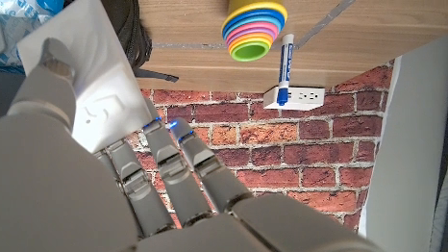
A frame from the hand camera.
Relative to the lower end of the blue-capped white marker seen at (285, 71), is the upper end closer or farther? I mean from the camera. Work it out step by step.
Ends: upper (288, 34); lower (282, 105)
Axis, lower to upper (right, down, forward): [0.04, -0.98, 0.18]
Result: farther
